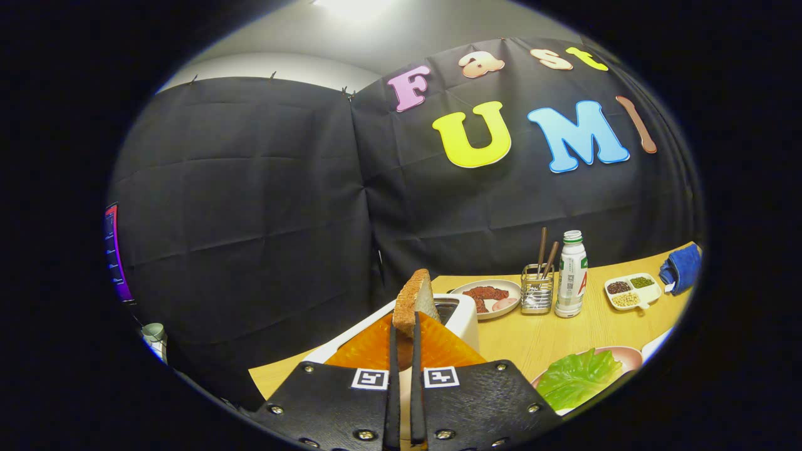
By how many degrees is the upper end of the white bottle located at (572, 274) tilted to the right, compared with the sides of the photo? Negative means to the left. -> 7
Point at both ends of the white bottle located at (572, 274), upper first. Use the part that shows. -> (574, 230) and (563, 317)
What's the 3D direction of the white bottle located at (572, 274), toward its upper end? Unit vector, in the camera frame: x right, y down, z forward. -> [-0.11, -0.99, -0.03]
